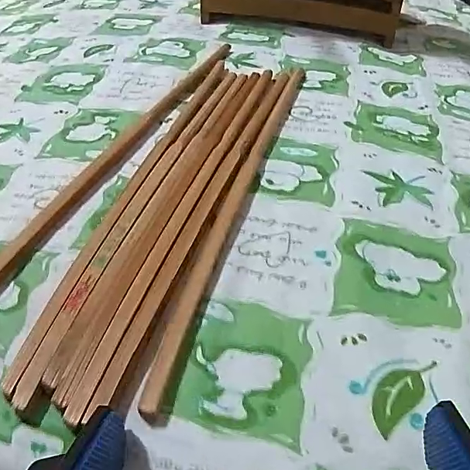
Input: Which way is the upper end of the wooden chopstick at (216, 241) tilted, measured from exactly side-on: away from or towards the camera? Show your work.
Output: Ends: upper (299, 70); lower (139, 416)
Axis, lower to upper (right, down, forward): [0.29, -0.68, 0.68]
Result: away
